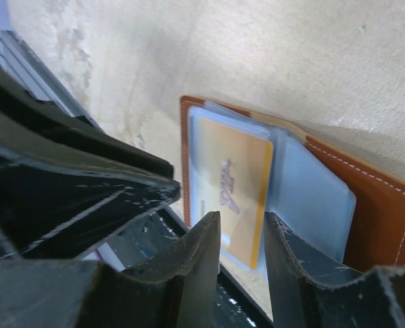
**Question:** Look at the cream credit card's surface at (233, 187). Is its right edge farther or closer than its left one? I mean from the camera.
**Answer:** Closer

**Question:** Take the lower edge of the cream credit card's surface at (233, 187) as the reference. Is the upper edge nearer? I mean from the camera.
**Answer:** Yes

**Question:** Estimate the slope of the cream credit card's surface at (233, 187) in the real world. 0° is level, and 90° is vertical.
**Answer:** 1 degree

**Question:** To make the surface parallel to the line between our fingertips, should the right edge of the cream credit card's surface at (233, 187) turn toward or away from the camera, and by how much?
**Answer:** Turn it away from the camera by 41 degrees

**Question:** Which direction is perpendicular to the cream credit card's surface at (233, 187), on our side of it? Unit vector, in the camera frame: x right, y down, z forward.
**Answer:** x=-0.75, y=0.26, z=-0.61

